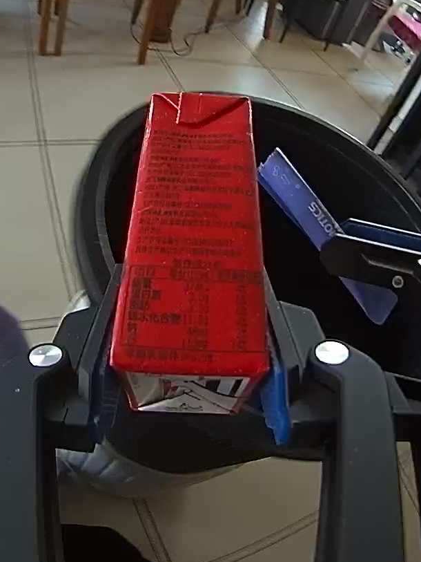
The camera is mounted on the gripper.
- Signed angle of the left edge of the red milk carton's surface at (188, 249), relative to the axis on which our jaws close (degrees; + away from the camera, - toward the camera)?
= -4
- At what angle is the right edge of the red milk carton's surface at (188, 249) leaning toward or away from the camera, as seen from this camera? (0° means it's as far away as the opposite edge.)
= Away from the camera by 5 degrees.
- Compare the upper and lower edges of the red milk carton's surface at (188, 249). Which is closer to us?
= The lower edge.
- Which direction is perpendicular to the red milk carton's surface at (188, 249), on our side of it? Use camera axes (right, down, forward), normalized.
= x=0.12, y=-0.45, z=-0.89
